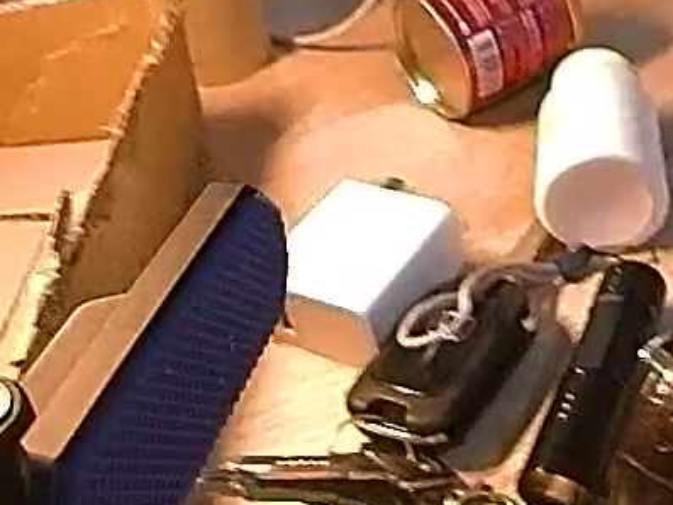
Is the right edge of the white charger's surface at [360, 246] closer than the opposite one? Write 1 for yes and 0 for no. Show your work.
Normal (right, down, forward): (-0.21, -0.77, -0.61)
Result: 1
